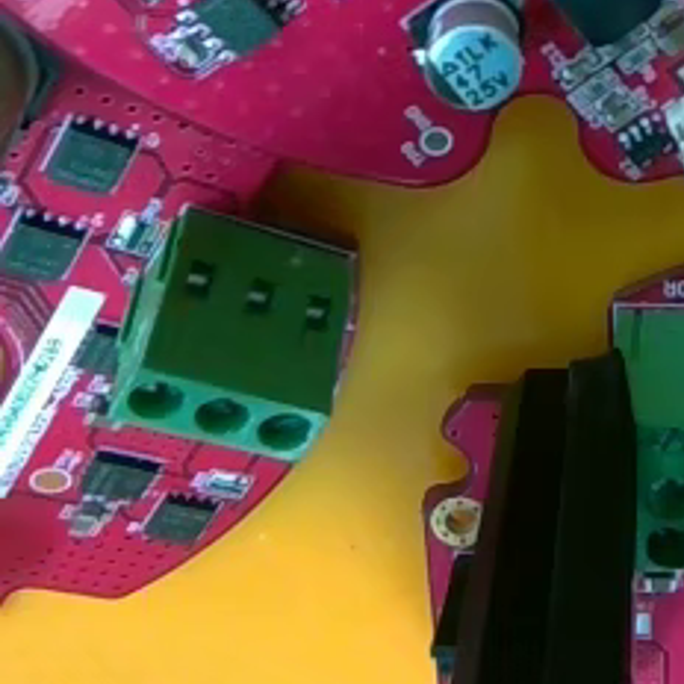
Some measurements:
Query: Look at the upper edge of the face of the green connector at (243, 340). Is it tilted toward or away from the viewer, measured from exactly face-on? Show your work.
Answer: Normal (right, down, forward): [0.42, -0.35, -0.84]
Result: away from the viewer
